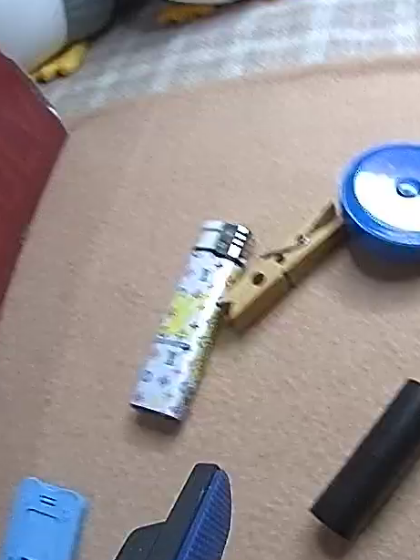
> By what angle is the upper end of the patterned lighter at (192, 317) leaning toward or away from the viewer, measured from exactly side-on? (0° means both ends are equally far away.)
away from the viewer by 18°
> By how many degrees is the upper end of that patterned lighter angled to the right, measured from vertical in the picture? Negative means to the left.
21
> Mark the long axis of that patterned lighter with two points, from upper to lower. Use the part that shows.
(230, 220) and (157, 416)
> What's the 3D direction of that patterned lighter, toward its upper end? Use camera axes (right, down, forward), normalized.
x=0.34, y=-0.87, z=0.36
